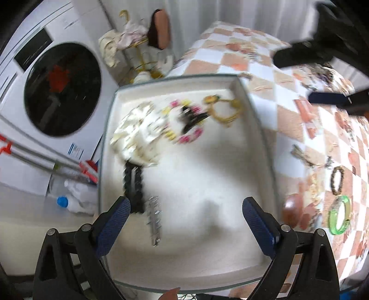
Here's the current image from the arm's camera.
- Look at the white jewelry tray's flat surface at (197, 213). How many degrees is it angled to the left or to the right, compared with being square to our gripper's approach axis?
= Left by 5°
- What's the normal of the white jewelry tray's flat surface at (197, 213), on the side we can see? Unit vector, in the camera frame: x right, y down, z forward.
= x=-0.08, y=-0.36, z=-0.93
